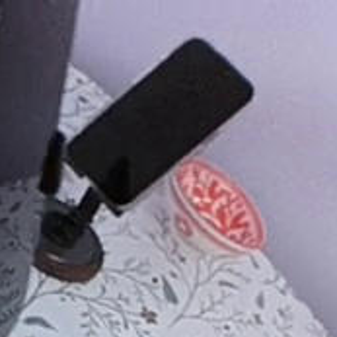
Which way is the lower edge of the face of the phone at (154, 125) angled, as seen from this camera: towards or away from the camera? Towards.
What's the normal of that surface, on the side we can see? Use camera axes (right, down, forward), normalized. (-0.09, -0.28, -0.96)
